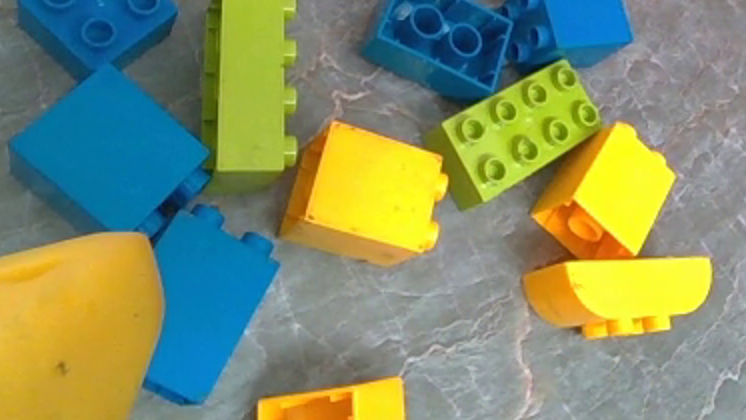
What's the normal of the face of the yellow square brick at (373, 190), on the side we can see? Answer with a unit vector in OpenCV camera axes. (0.33, -0.17, -0.93)
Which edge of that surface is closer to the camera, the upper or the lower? Lower
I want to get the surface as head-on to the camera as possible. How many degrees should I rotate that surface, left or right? Turn it left by 20°
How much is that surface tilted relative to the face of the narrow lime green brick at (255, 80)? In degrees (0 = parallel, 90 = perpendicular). 1°
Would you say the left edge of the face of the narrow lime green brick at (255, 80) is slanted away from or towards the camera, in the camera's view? Towards
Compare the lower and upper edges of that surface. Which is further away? Upper
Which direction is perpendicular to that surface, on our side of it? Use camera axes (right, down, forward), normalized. (0.33, -0.18, -0.93)
